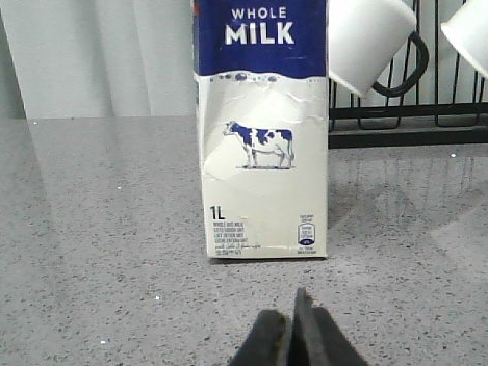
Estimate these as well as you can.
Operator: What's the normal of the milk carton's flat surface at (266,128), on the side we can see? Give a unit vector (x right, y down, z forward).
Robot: (-0.16, 0.30, -0.94)
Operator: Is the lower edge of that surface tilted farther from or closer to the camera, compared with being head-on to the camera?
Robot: Farther.
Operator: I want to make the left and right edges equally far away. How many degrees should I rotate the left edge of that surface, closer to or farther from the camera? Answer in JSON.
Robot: {"turn": "closer", "degrees": 7}
